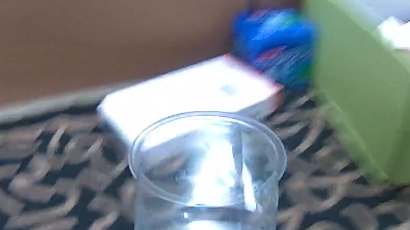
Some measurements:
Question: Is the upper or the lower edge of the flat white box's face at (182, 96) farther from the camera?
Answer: The upper edge

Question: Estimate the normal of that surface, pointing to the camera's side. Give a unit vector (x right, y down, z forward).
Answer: [0.01, -0.79, -0.61]

